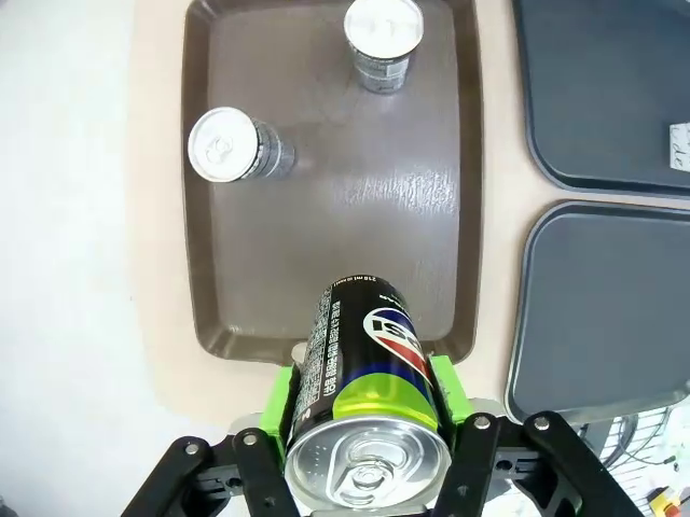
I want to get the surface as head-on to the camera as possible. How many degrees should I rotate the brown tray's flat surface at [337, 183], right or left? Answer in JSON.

{"turn": "right", "degrees": 6}

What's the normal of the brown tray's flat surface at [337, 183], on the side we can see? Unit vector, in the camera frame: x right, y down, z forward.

(-0.08, 0.21, -0.97)

